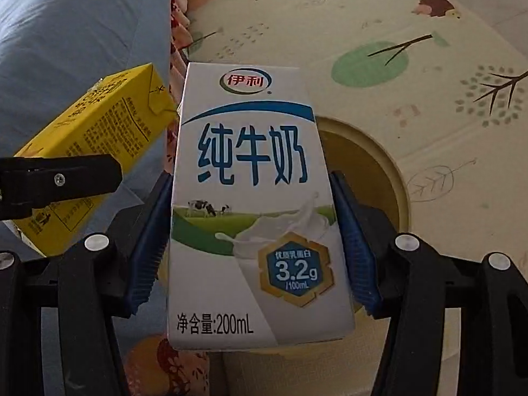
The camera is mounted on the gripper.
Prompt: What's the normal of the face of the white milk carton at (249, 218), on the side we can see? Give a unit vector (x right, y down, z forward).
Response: [0.11, -0.45, -0.89]

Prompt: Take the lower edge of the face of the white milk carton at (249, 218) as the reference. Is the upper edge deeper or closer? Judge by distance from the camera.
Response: deeper

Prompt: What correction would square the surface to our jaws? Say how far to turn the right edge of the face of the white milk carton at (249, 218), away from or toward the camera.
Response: turn it 4° toward the camera

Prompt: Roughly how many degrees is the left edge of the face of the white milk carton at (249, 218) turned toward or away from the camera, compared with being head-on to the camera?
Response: 5° toward the camera

